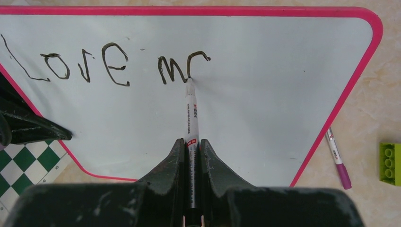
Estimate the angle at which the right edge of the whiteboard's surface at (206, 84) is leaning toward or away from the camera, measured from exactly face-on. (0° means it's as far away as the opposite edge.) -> Toward by 7 degrees.
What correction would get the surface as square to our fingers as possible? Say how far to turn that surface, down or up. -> Turn it down by 5 degrees.
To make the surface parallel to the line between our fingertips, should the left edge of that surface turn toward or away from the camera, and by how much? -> Turn it toward the camera by 7 degrees.
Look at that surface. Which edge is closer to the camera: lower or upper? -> Upper.
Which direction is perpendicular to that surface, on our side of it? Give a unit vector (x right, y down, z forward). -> [-0.12, 0.69, -0.71]
